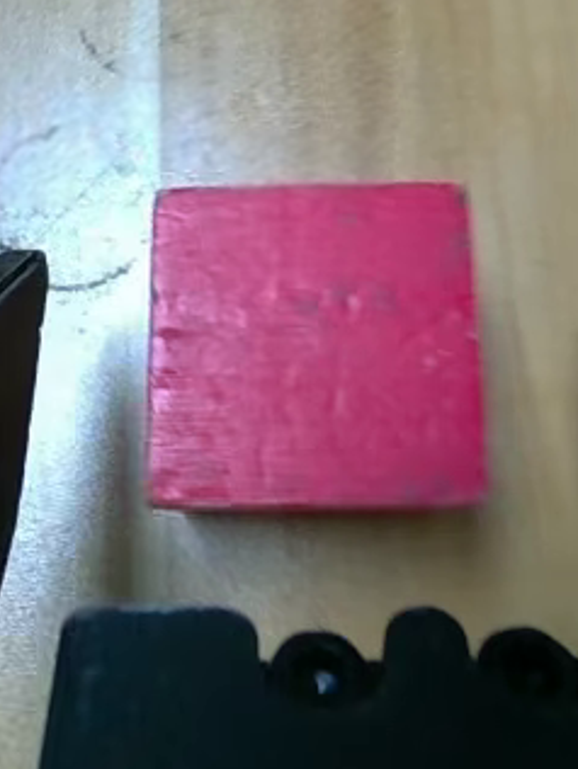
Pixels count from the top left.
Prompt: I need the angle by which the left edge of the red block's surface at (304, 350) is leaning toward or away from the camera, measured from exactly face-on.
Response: Toward by 3 degrees

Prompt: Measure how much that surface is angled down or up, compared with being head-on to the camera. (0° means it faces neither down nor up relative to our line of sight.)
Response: Up by 12 degrees

